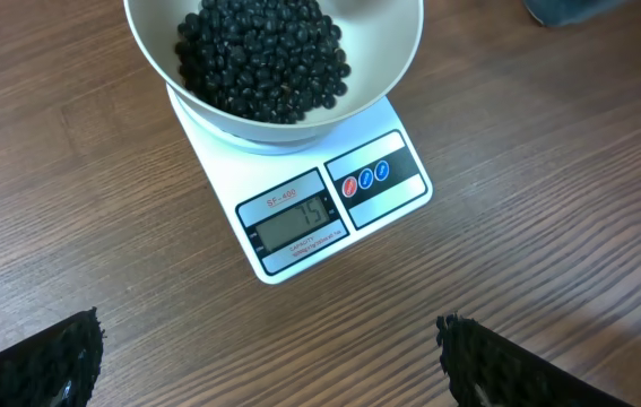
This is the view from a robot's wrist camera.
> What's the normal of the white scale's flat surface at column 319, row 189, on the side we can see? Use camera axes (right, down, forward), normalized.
[0.27, -0.10, -0.96]
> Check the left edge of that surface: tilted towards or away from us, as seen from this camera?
Towards
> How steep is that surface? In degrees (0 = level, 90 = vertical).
6°
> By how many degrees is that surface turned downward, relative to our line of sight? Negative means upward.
-8
